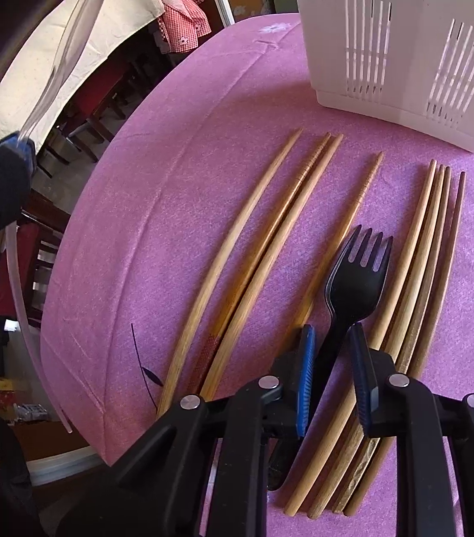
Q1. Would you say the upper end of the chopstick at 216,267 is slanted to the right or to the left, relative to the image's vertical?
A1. right

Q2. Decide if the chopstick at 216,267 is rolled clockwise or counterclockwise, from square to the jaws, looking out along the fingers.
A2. CW

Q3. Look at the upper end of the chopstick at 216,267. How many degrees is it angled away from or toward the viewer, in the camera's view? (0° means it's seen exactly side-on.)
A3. away by 1°

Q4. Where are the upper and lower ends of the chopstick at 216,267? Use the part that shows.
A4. 300,127 and 160,418

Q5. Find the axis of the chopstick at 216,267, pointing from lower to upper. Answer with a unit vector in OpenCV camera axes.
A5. x=0.45, y=-0.89, z=0.05

